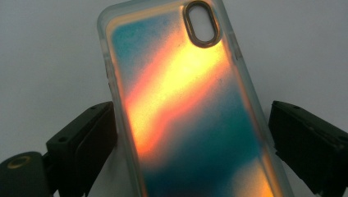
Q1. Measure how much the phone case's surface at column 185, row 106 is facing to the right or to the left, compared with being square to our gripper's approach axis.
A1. Right by 1 deg.

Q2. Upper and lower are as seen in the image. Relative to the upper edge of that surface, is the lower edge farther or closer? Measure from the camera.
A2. Closer.

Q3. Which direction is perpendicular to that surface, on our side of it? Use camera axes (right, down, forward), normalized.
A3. x=0.01, y=-0.18, z=-0.98

